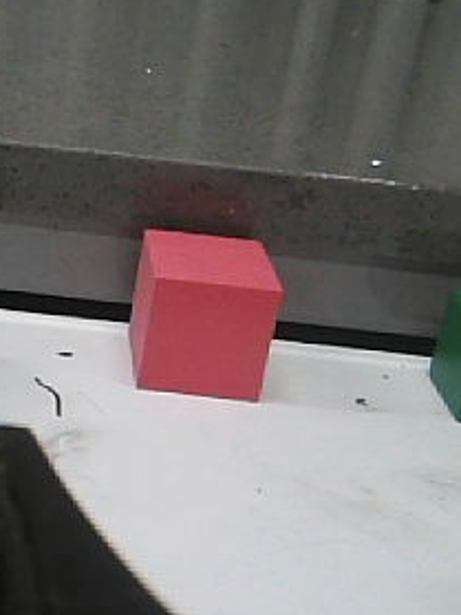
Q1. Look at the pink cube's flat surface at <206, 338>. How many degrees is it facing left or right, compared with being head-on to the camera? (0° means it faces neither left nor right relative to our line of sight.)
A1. Right by 7°

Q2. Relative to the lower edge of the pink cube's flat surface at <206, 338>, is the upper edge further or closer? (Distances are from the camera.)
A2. Closer

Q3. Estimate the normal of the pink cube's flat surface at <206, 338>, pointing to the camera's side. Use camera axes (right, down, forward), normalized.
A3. (0.13, 0.45, -0.89)

